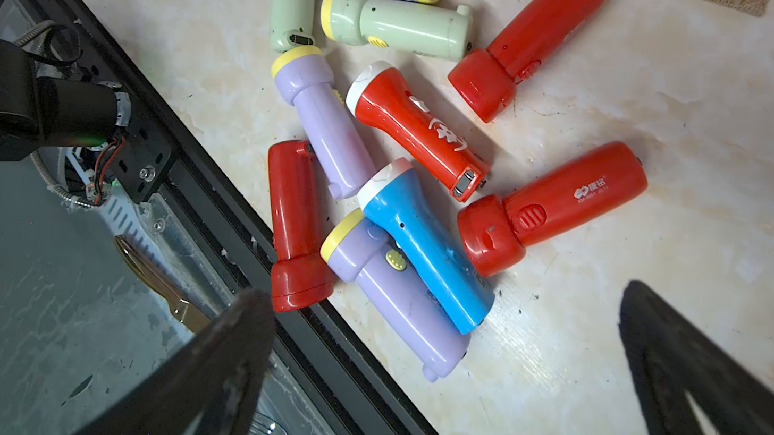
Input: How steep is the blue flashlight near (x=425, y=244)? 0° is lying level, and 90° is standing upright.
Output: 6 degrees
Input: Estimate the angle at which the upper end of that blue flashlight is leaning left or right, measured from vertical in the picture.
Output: left by 36 degrees
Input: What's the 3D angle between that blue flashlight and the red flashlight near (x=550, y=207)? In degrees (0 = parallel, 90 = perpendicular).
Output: 75 degrees
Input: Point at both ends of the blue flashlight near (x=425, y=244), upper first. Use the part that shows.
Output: (x=375, y=174) and (x=481, y=321)
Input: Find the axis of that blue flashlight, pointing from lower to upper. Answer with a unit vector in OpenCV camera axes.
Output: (-0.62, -0.78, 0.06)
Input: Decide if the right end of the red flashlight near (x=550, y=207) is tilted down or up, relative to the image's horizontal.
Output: up
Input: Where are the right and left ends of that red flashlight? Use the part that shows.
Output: (x=641, y=164) and (x=465, y=248)
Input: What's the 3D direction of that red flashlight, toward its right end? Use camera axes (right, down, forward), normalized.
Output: (0.85, -0.37, -0.38)
